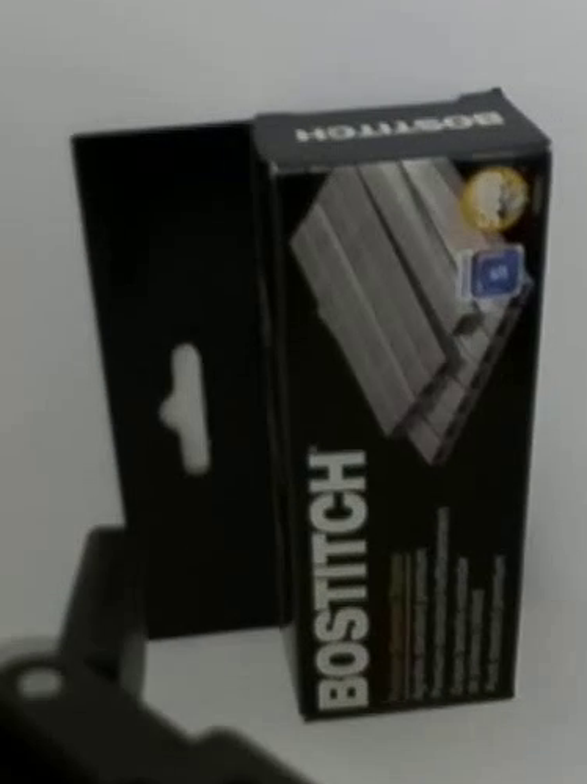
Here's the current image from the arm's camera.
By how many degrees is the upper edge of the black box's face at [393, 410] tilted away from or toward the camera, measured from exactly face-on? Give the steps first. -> Normal (right, down, forward): [0.10, 0.46, -0.88]
Result: 29° toward the camera
